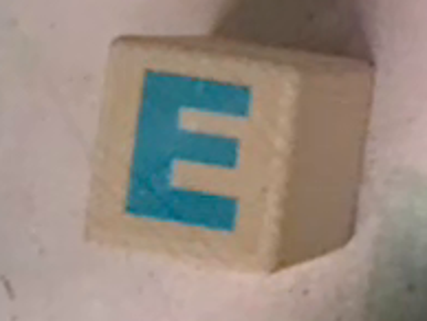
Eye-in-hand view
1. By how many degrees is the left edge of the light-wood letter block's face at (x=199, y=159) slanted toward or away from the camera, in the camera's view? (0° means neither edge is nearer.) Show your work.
Normal (right, down, forward): x=-0.41, y=0.06, z=-0.91
Result: away by 25°
